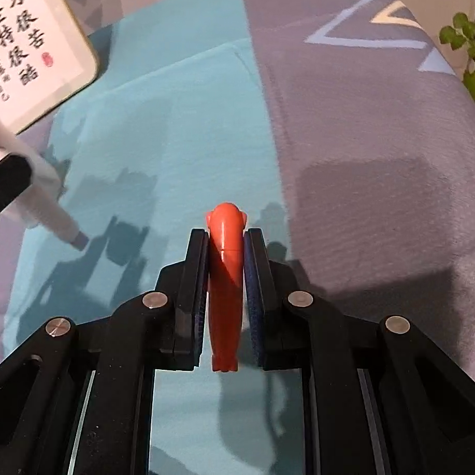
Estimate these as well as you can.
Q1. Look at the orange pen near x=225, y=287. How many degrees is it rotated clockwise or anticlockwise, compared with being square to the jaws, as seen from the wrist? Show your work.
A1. Ends: upper x=227, y=202; lower x=223, y=371
Axis, lower to upper (right, down, forward): x=0.01, y=-1.00, z=0.01
Fingers: x=-0.04, y=-0.49, z=0.87
Result: Clockwise by 1 deg.

